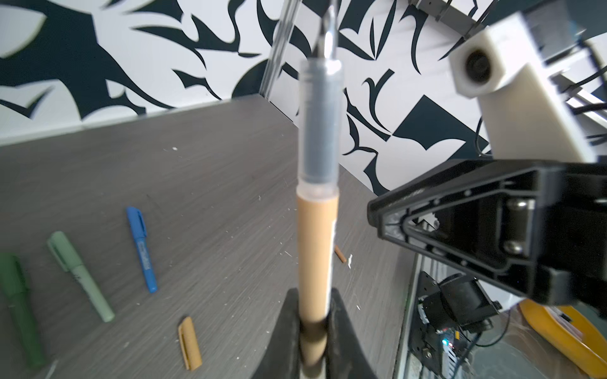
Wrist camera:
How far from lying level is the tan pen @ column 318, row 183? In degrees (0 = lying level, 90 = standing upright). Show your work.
Ends: upper column 326, row 0; lower column 310, row 370
Axis, lower to upper (right, down, forward): x=0.01, y=-0.91, z=-0.42
Up: x=0.40, y=-0.63, z=-0.67
Result: 59 deg

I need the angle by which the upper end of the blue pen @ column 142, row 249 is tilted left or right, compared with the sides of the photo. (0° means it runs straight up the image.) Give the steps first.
Ends: upper column 132, row 205; lower column 152, row 293
Result: left by 13 deg

